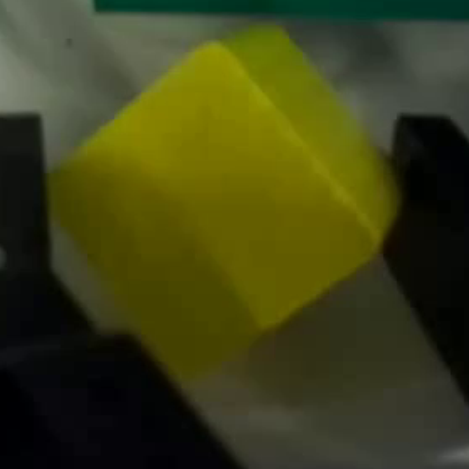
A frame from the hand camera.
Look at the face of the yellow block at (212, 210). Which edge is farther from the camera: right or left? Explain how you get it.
Normal (right, down, forward): x=-0.14, y=0.22, z=-0.97
Result: Left
